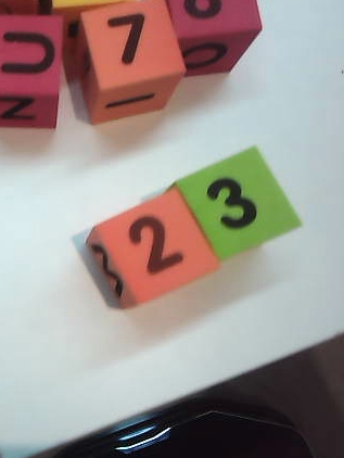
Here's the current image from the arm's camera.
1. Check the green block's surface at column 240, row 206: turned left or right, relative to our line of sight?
Right.
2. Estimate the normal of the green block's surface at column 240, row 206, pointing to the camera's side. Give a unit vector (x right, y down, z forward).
x=0.26, y=-0.19, z=-0.95
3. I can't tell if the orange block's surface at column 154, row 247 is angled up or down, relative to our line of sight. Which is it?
Up.
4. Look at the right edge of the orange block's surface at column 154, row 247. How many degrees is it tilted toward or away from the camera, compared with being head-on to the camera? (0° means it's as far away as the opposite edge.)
13 degrees away.
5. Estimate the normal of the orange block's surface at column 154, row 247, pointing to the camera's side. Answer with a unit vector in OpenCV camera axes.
x=0.25, y=-0.19, z=-0.95
